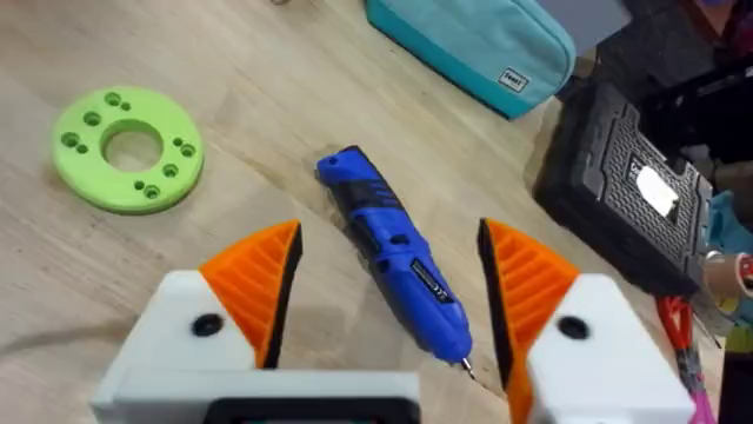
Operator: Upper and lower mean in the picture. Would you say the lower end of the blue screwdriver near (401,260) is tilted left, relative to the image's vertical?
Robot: no
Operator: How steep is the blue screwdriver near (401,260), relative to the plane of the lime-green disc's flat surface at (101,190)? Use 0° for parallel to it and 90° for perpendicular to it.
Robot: 6 deg
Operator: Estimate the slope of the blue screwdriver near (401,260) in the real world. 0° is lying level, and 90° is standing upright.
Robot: 6 deg
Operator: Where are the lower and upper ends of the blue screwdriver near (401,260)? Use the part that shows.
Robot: (475,378) and (333,152)
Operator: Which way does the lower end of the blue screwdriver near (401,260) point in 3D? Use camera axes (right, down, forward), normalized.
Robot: [0.53, 0.84, -0.04]
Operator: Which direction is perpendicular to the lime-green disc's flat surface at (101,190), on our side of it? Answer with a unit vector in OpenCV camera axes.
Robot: [0.44, -0.20, -0.87]
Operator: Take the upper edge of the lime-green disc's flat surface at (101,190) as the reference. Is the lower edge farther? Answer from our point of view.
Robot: no
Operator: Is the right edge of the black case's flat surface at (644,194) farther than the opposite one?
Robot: yes
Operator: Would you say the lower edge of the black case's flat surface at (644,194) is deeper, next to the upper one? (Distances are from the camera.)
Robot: no
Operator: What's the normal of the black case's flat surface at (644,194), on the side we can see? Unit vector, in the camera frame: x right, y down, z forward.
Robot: [0.44, -0.20, -0.88]
